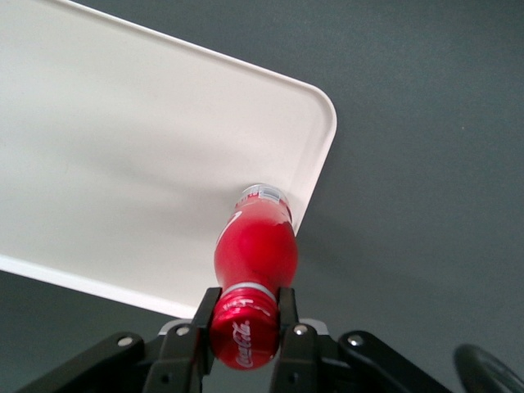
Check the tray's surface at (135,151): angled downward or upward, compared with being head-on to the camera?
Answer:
Downward.
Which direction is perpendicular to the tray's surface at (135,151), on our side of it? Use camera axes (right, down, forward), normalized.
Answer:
[0.01, 0.29, -0.96]
